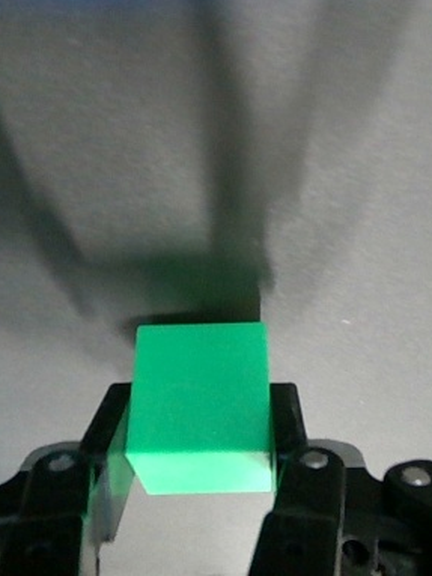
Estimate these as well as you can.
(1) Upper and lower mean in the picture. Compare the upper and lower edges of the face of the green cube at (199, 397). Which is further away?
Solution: the upper edge
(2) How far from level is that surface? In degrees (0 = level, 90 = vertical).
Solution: 88°
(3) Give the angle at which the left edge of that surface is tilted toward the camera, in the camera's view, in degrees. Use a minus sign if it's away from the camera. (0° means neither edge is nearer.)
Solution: -4
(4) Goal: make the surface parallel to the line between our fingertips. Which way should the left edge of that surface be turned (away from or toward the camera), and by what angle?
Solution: 0°
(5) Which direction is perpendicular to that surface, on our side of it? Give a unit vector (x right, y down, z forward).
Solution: (-0.04, -0.58, -0.81)
